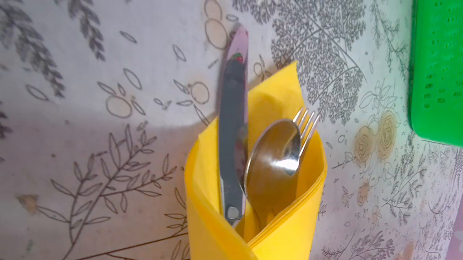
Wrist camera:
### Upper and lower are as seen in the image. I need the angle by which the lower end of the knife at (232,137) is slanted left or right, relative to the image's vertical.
2 degrees left

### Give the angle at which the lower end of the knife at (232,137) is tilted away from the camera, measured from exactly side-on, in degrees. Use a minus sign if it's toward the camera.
-12

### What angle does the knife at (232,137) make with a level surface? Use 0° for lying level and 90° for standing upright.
6 degrees

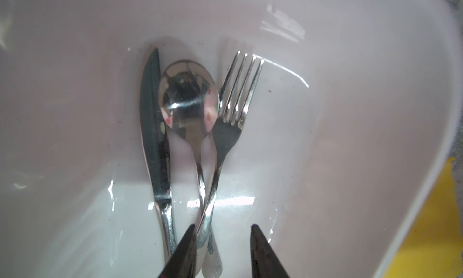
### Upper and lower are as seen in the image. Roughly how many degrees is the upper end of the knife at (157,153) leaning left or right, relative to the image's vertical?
7 degrees left

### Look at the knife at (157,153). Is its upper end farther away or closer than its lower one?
closer

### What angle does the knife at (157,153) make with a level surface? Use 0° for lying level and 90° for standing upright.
2 degrees

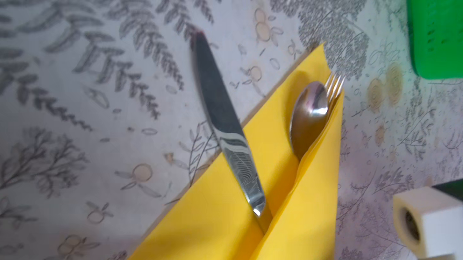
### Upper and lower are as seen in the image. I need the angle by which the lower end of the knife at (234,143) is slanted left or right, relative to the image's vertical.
22 degrees right

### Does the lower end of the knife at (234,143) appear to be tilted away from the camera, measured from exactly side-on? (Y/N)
Y

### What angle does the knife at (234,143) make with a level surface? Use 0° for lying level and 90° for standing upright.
1 degree

